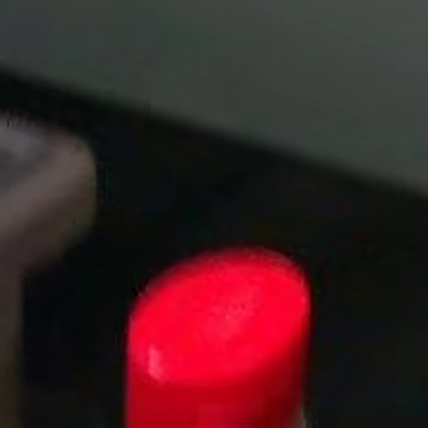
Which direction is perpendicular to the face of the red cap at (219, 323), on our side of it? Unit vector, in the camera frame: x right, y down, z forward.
(-0.05, -0.74, -0.67)
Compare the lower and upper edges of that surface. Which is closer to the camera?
Lower
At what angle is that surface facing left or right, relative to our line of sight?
5° left
